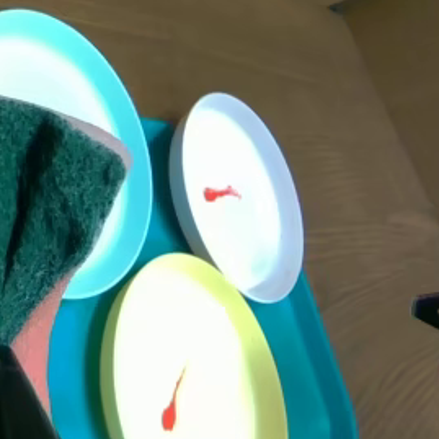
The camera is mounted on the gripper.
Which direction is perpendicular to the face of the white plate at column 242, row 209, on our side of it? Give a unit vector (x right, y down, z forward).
x=0.84, y=-0.21, z=-0.51

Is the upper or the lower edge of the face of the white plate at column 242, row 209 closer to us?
The lower edge.

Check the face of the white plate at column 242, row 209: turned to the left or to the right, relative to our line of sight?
To the right.

